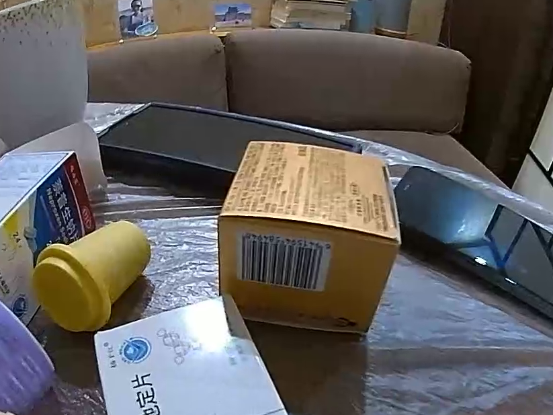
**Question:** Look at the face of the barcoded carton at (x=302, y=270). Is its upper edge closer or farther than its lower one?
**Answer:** Closer.

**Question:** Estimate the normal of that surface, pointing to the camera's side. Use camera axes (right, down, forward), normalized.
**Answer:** [-0.12, 0.52, -0.85]

